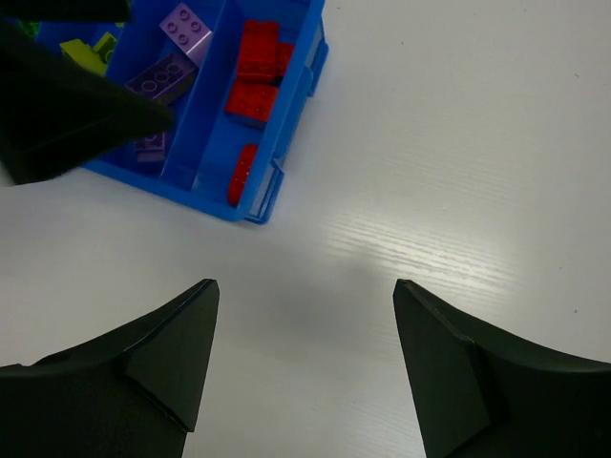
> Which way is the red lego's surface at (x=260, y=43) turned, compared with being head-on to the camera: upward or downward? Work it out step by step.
Normal (right, down, forward): x=-0.07, y=-0.23, z=-0.97
Result: up
